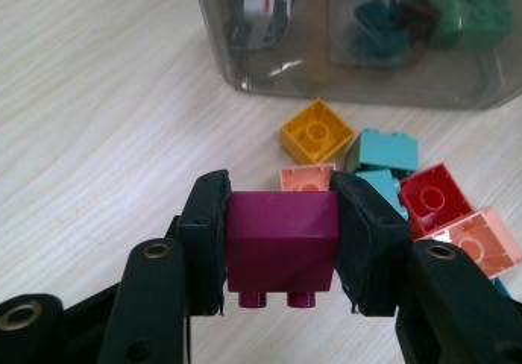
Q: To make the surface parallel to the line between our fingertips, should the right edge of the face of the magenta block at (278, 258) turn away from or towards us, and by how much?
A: turn it 1° towards us
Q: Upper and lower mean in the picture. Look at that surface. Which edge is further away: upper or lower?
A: lower
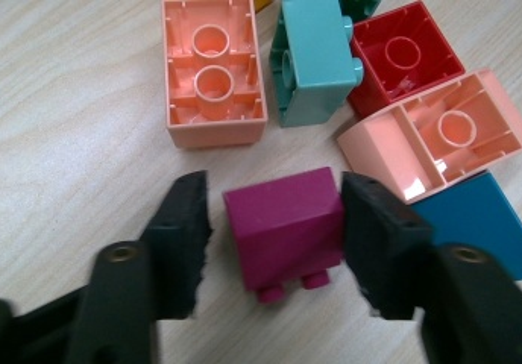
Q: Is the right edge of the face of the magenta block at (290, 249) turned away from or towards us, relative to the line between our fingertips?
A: away
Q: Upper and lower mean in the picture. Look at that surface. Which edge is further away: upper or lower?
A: lower
